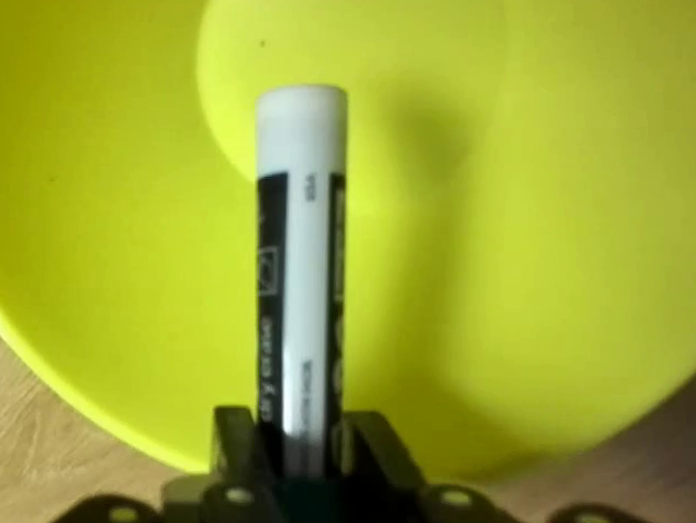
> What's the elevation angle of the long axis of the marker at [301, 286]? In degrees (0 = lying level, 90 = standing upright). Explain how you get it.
Ends: upper [304, 85]; lower [299, 477]
Axis, lower to upper (right, down, forward): (0.00, -1.00, 0.06)
Up: (-0.14, 0.42, -0.90)
Result: 28°
